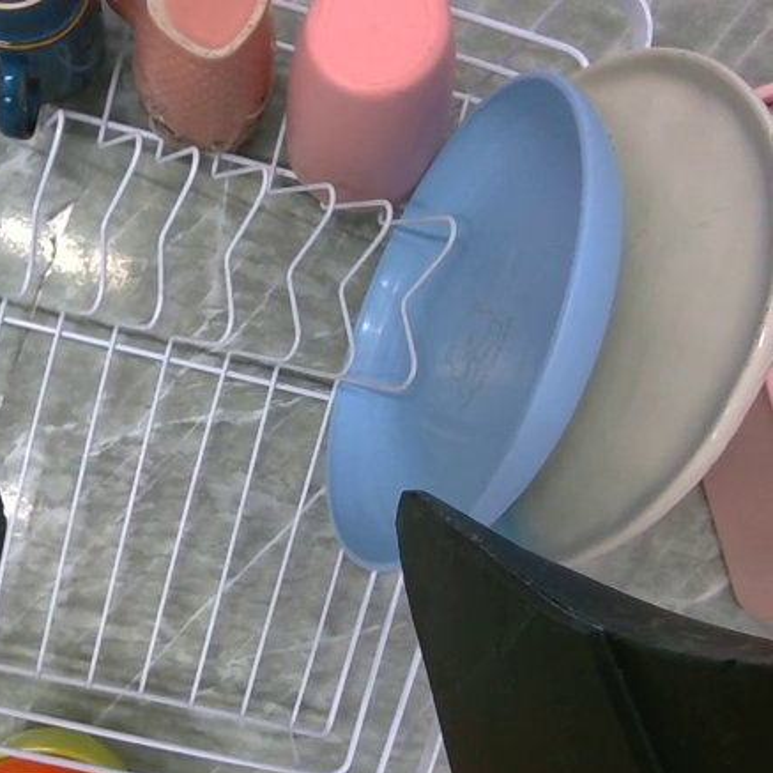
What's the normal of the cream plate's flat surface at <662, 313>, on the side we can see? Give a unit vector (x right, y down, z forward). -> x=-0.82, y=-0.24, z=-0.52
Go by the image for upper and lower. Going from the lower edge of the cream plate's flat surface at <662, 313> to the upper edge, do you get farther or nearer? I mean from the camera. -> Farther
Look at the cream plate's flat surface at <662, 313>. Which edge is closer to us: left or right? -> Right
